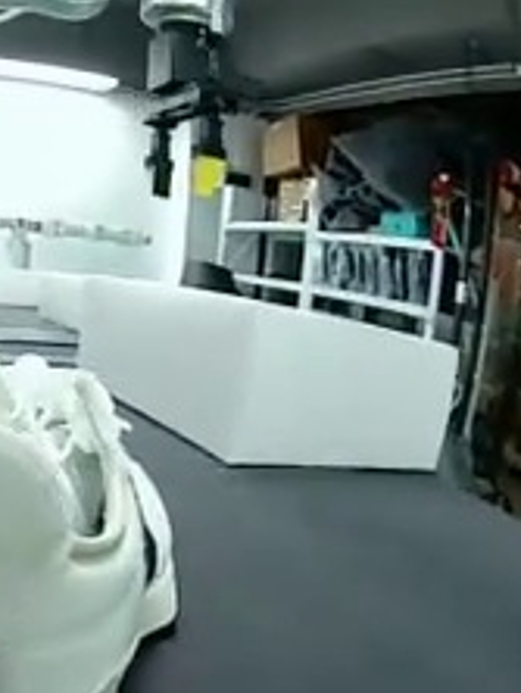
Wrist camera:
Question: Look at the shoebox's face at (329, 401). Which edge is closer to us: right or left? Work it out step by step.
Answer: Normal (right, down, forward): [0.58, 0.19, -0.79]
Result: Left.

